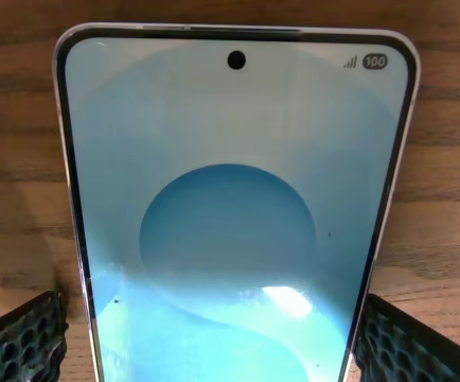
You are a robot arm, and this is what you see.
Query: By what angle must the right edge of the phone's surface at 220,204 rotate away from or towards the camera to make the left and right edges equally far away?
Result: Turn it towards the camera by 4 deg.
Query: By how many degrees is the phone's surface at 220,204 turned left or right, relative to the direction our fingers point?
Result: Right by 1 deg.
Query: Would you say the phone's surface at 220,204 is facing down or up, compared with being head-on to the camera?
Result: Down.
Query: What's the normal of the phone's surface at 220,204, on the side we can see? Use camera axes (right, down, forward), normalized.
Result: x=0.08, y=0.35, z=-0.93
